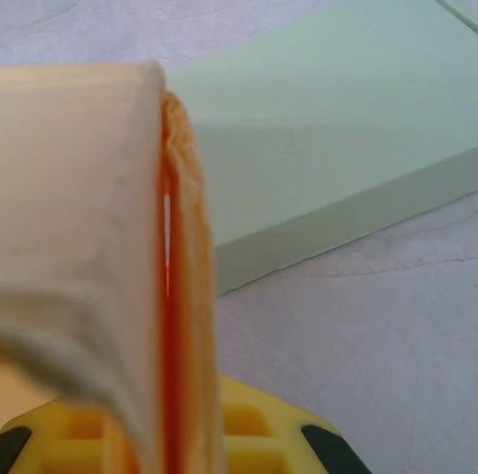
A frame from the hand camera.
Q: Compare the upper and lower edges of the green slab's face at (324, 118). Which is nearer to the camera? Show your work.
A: Normal (right, down, forward): [-0.06, -0.43, -0.90]
Result: lower
